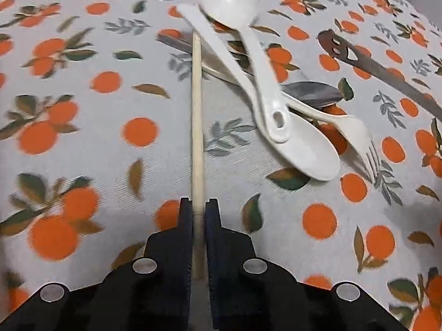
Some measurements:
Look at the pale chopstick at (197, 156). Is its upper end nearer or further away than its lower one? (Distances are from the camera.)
Further away
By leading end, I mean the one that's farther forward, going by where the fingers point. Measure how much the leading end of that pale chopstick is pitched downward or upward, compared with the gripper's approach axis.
Up by 37°
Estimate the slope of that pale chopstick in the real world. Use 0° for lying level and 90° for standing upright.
2°
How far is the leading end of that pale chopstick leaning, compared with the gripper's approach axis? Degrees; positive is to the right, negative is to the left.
-1
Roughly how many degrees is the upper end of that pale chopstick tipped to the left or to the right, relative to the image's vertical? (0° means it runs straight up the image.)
Left by 1°
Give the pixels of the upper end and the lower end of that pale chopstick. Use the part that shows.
(195, 32) and (199, 279)
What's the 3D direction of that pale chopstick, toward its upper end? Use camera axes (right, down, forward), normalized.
(-0.06, -0.85, 0.53)
